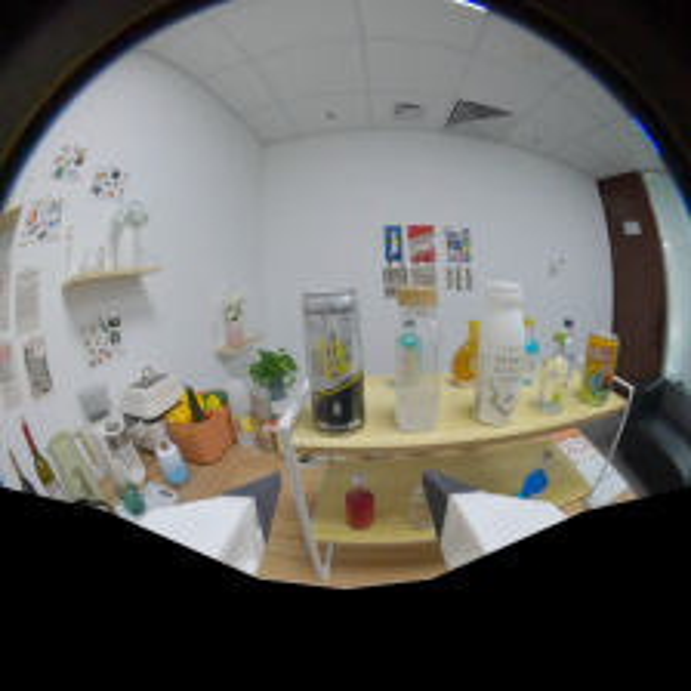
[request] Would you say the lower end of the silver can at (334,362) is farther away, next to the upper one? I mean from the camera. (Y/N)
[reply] Y
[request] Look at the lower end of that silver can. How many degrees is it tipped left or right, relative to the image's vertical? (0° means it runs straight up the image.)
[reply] Right by 5°
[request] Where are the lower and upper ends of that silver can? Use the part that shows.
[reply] (340,434) and (328,290)
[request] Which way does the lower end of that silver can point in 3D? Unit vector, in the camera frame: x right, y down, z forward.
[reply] x=0.07, y=0.96, z=0.26
